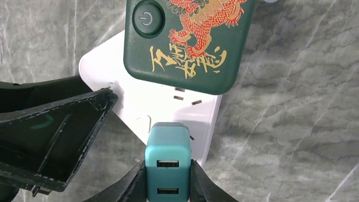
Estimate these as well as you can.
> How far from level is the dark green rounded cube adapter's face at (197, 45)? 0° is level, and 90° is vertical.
15°
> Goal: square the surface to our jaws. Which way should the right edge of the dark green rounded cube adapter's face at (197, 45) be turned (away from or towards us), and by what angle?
turn it away from us by 11°
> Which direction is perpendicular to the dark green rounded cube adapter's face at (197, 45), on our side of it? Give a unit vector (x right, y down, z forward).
[-0.19, 0.22, -0.96]
